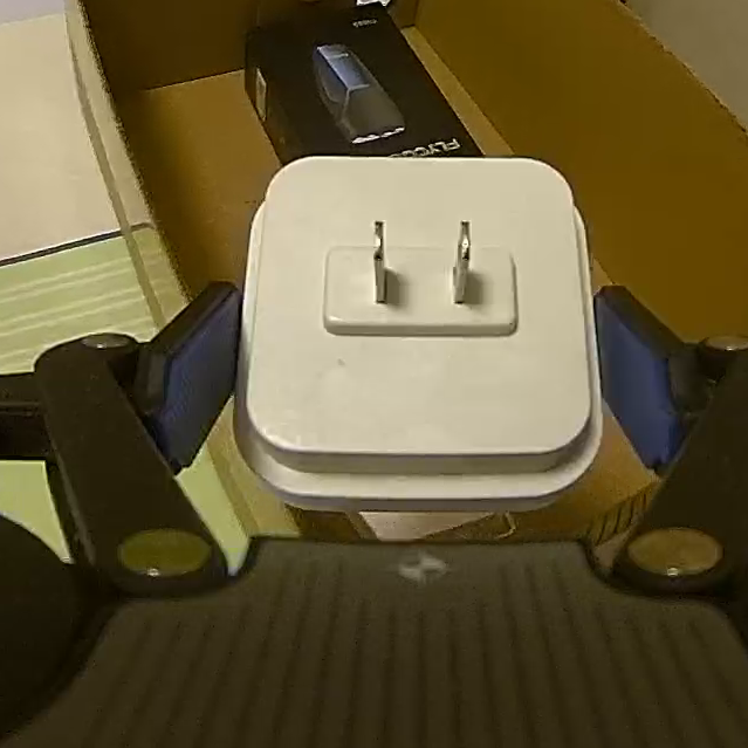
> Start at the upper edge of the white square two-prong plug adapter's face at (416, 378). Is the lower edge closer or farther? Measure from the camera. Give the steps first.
Normal (right, down, forward): (-0.03, -0.42, -0.91)
Result: closer
